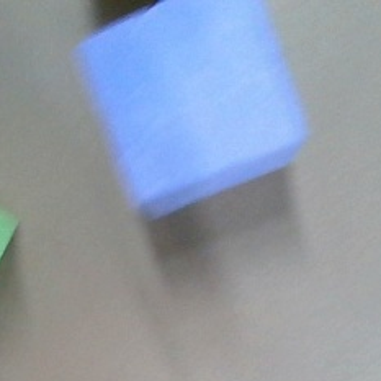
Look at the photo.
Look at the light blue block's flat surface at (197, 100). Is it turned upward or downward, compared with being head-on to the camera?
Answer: Up
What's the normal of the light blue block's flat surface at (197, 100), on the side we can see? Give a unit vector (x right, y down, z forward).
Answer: [-0.10, -0.08, -0.99]
